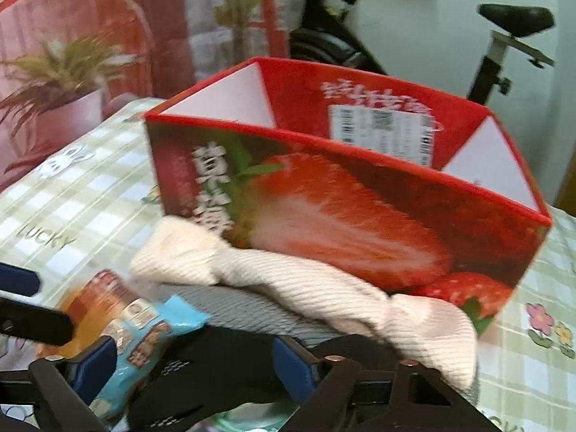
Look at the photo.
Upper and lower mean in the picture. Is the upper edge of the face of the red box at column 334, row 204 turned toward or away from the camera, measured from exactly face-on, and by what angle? toward by 32 degrees
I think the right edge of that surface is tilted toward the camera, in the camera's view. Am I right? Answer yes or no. yes
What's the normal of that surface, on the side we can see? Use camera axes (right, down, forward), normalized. [-0.35, 0.55, -0.76]
